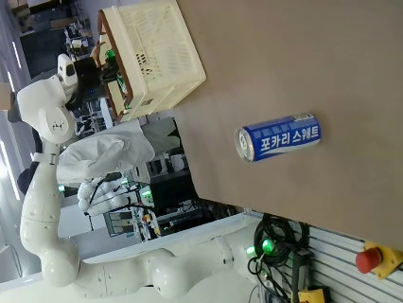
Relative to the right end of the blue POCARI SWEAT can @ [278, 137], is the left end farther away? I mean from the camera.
No.
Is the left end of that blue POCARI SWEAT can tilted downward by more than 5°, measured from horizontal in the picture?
Yes.
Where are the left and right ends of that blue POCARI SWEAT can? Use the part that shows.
[237, 149] and [320, 126]
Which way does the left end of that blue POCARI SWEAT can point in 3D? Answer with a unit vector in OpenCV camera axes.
x=-0.90, y=0.27, z=-0.34
